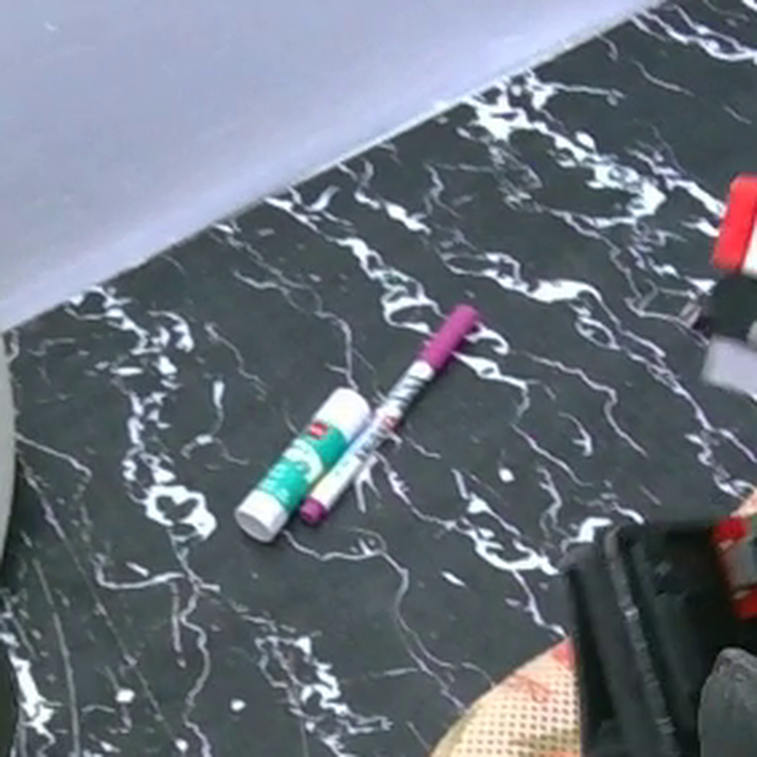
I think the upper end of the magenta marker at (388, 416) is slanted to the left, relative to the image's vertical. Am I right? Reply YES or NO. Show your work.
Ends: upper (471, 307); lower (306, 523)
Result: NO

